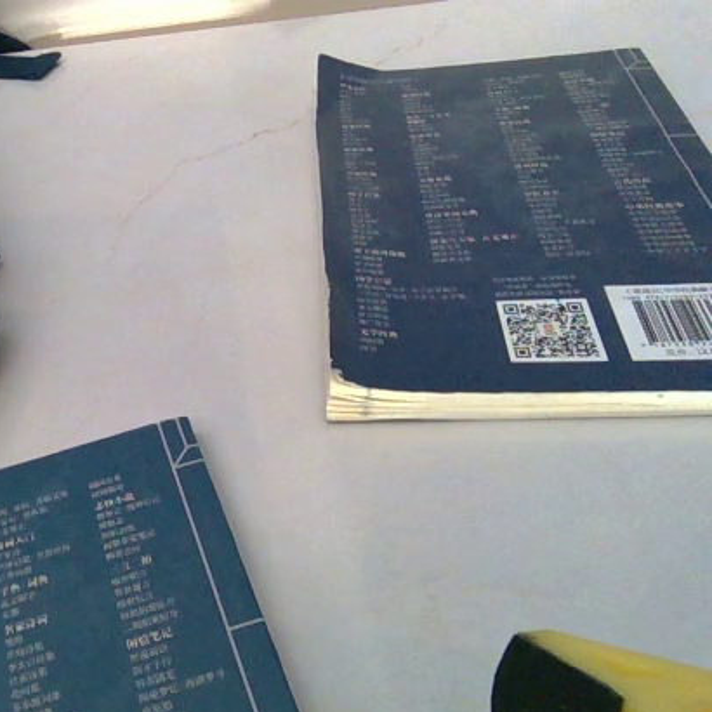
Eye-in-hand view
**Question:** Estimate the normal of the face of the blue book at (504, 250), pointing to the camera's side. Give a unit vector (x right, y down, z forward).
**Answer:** x=0.07, y=-0.69, z=-0.72

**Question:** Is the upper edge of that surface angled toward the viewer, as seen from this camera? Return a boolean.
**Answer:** False

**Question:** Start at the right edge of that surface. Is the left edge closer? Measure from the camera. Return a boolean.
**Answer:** True

